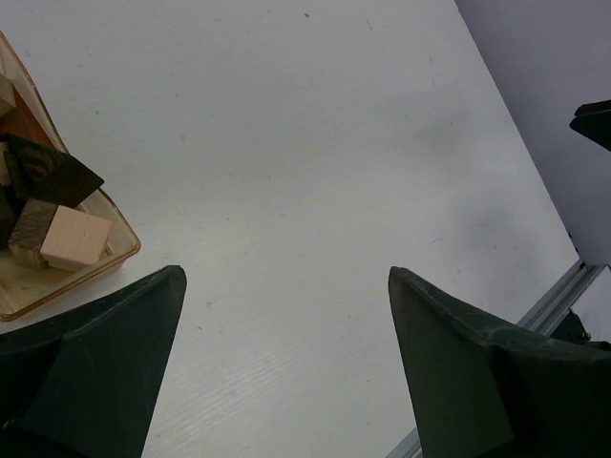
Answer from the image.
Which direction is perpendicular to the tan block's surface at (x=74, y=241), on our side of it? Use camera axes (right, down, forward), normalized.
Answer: [0.54, -0.25, -0.80]
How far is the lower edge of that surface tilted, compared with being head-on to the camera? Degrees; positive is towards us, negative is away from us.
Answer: 13
